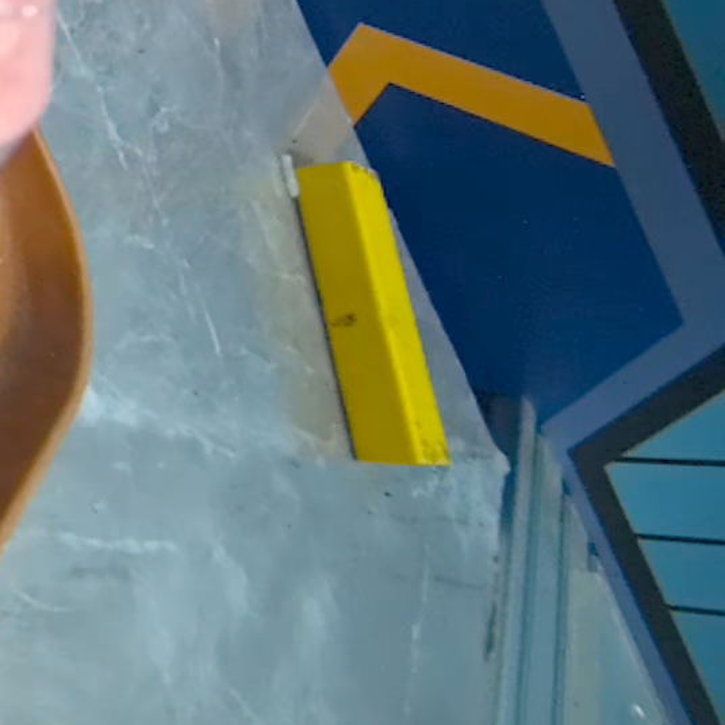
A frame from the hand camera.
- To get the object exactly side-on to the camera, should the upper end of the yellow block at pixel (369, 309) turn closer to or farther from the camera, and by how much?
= turn it closer to the camera by 7°
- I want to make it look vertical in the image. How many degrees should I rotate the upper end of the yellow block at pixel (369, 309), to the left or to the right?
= turn it to the right by 13°
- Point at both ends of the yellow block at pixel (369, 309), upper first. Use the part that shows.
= (336, 163) and (404, 464)
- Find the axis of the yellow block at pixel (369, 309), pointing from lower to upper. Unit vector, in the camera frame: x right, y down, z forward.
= [-0.10, -0.99, 0.08]
